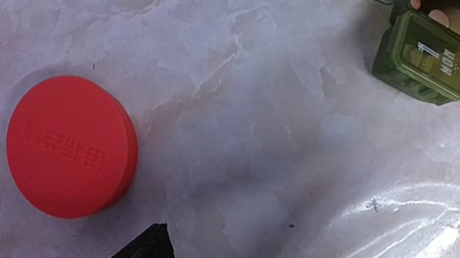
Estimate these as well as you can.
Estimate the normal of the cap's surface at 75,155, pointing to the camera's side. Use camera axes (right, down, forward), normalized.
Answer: x=0.09, y=-0.14, z=-0.99
